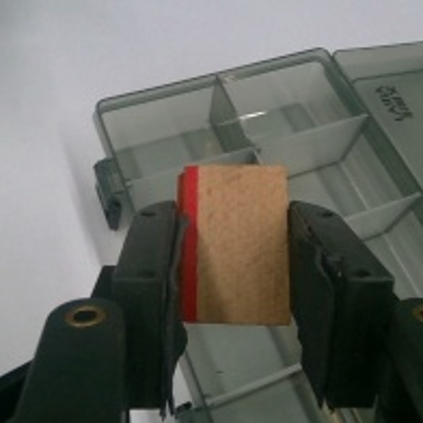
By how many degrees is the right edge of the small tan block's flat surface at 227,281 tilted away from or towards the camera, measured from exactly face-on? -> 7° away
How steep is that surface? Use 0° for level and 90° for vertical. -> 33°
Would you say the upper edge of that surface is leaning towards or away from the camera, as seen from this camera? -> Towards
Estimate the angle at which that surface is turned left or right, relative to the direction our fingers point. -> 3° right
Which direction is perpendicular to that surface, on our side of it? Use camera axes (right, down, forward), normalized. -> (0.09, 0.10, -0.99)
